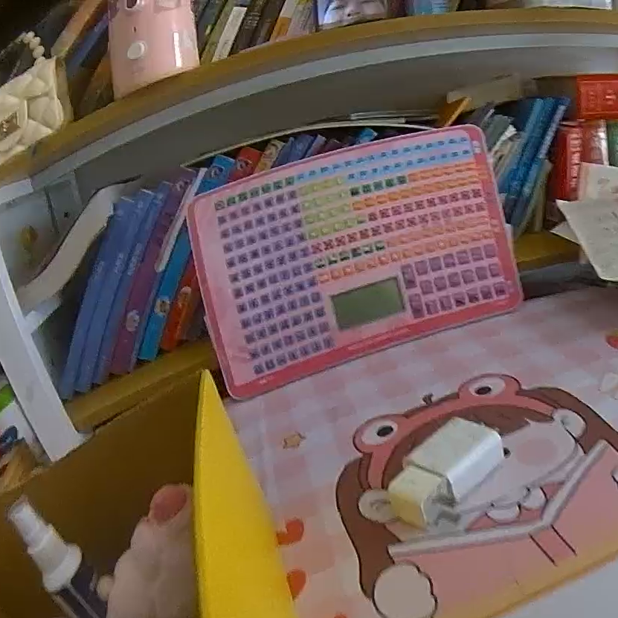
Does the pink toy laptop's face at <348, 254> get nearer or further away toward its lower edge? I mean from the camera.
nearer
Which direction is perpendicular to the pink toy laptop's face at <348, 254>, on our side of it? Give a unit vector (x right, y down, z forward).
x=-0.03, y=-0.10, z=-0.99
